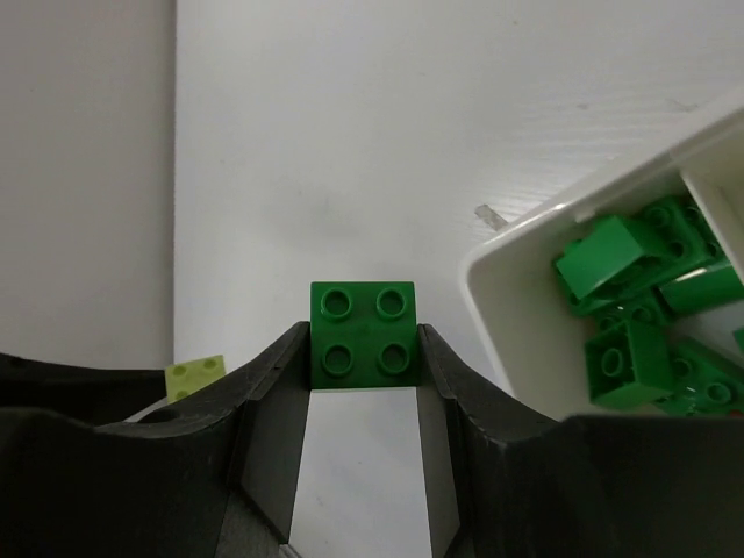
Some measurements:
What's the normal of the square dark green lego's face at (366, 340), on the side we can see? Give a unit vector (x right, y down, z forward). [0.04, -0.25, -0.97]
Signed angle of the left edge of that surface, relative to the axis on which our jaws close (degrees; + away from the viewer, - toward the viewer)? -4
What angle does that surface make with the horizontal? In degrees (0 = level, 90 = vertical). 52°
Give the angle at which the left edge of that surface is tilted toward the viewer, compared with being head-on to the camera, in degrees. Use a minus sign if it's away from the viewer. 2
